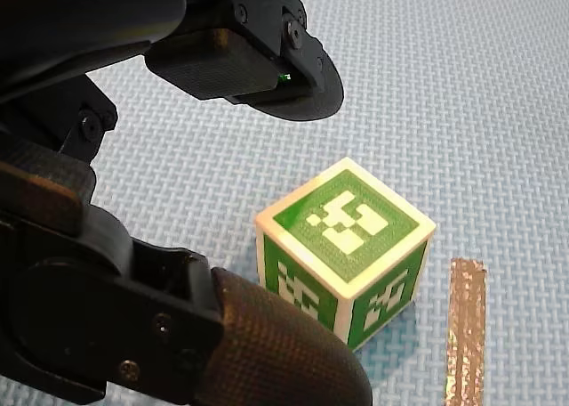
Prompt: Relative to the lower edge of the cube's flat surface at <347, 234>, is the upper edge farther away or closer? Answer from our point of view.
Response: farther away

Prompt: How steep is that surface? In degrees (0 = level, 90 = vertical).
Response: 1 degree

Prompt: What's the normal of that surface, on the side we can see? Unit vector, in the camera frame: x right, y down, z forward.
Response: (-0.01, -0.67, -0.74)

